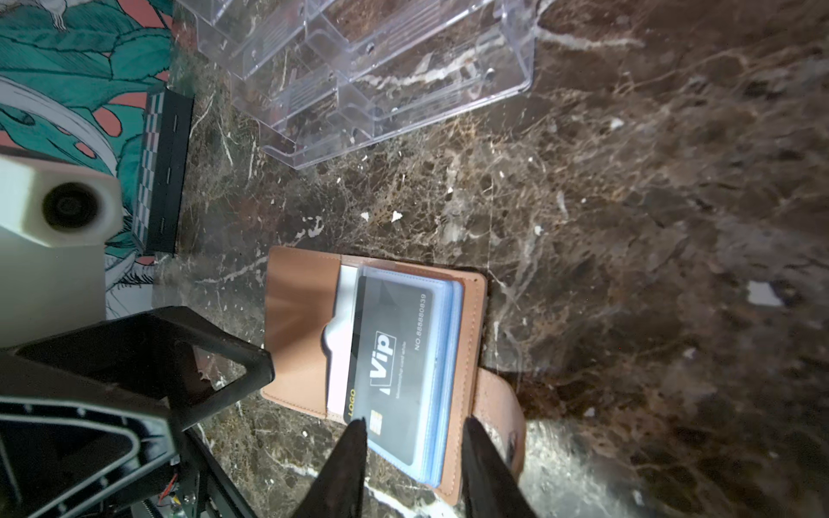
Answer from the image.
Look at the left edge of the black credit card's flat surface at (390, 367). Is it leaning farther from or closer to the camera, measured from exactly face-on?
farther
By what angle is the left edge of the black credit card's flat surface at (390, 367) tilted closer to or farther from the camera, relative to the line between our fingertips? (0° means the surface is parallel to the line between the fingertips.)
35 degrees farther
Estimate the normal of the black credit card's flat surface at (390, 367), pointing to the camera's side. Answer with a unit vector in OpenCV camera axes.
(-0.57, -0.07, -0.82)
